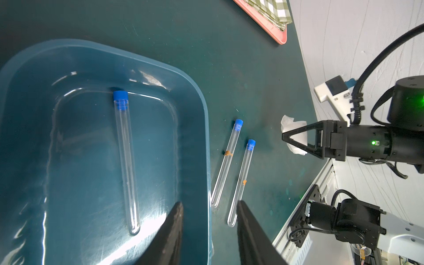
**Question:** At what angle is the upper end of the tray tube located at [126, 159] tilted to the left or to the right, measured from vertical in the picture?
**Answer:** Left by 6 deg.

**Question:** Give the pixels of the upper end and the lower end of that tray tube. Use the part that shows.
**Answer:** [119, 90] and [134, 235]

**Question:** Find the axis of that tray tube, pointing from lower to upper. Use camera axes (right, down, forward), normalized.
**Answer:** x=-0.12, y=-0.99, z=-0.01

